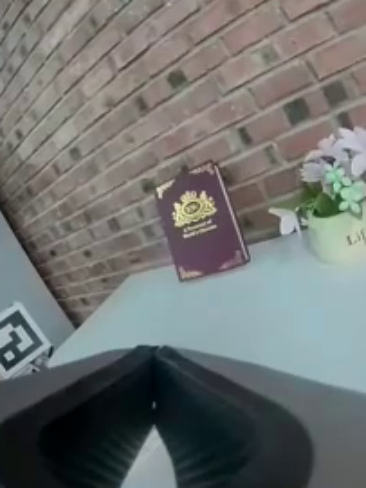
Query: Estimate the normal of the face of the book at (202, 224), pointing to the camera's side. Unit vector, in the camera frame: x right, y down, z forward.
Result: x=-0.47, y=0.07, z=-0.88
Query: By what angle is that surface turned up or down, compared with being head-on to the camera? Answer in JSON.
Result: {"direction": "none", "degrees": 0}
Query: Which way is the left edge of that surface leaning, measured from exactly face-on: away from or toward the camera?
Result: away
